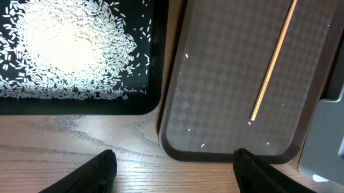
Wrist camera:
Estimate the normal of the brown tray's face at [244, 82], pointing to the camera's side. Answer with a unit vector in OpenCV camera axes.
(0.29, 0.20, -0.94)

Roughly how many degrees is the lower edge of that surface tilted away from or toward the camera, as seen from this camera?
away from the camera by 10°

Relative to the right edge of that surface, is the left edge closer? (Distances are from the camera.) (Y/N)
Y

